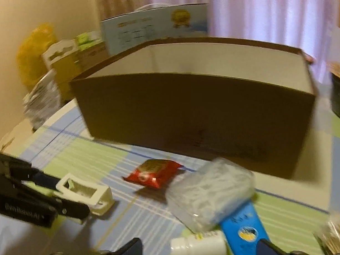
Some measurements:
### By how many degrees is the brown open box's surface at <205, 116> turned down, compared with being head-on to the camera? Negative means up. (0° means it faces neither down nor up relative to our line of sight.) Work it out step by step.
Normal (right, down, forward): (-0.45, 0.56, -0.69)
Result: 33

